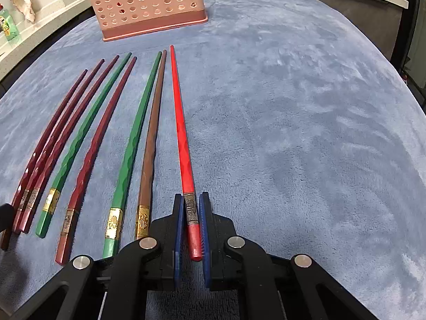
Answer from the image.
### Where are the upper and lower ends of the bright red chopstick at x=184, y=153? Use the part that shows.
x=171, y=45 and x=198, y=261

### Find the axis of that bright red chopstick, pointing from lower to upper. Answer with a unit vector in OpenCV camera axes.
x=-0.18, y=-0.79, z=0.59

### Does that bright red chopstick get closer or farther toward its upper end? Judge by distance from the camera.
Farther.

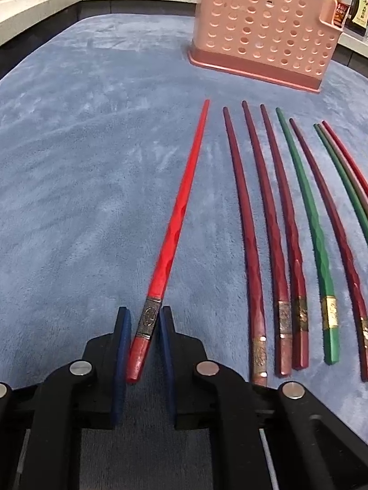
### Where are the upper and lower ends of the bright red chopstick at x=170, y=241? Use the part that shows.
x=207, y=99 and x=128, y=382

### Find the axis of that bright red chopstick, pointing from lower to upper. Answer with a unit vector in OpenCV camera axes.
x=0.20, y=-0.82, z=0.54

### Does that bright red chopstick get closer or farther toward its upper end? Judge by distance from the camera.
Farther.

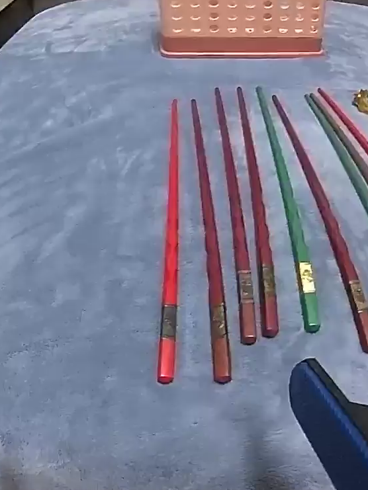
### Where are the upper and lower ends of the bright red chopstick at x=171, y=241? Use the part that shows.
x=174, y=99 and x=165, y=383

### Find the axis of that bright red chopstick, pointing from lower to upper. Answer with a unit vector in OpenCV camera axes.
x=0.00, y=-0.76, z=0.65

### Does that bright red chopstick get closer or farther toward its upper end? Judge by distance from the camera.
Farther.

